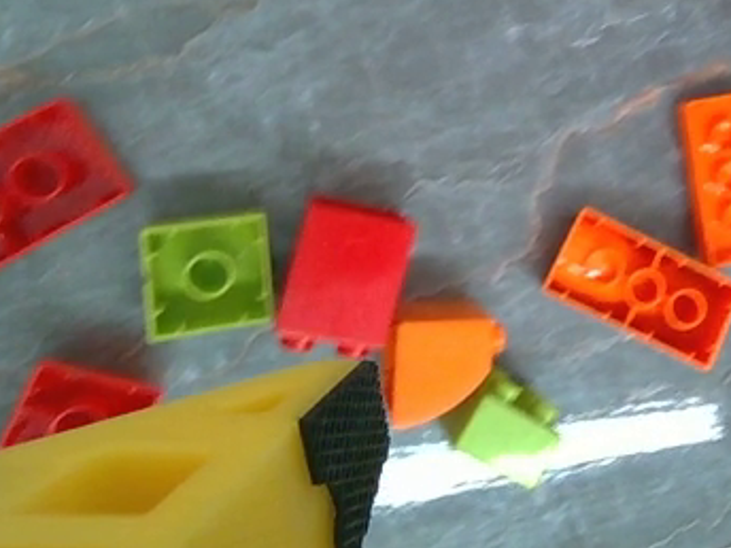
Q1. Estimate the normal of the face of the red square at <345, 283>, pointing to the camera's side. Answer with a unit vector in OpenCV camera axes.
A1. (0.09, 0.19, -0.98)

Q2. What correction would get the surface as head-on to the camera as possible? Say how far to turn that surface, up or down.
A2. Turn it 11 deg up

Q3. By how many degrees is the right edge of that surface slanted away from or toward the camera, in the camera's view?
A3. 4 deg away from the camera

